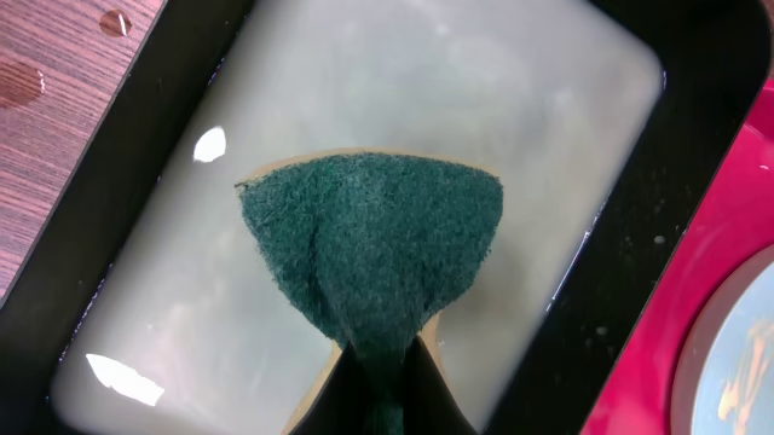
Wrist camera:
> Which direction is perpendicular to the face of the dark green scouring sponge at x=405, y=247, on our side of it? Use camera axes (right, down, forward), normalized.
[0.15, 0.00, -0.99]
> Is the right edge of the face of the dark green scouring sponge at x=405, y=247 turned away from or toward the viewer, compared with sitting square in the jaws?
Away
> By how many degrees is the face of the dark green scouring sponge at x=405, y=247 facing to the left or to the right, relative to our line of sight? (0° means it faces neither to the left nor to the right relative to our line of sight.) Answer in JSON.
{"direction": "right", "degrees": 11}
